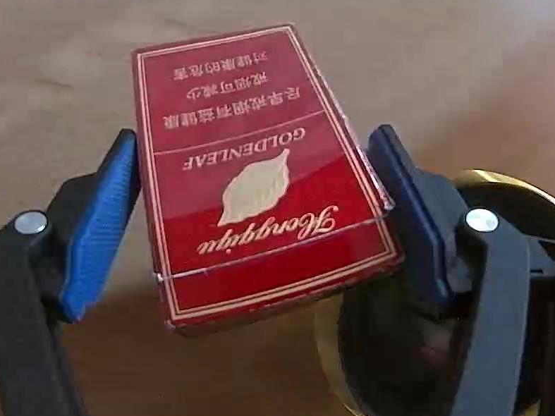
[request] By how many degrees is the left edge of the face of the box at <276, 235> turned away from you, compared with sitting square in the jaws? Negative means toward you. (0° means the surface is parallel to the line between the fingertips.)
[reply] -2
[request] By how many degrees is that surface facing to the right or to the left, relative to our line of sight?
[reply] 4° right
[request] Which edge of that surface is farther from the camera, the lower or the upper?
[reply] upper
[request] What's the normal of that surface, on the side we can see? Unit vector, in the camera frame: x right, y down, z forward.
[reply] [0.07, -0.43, -0.90]
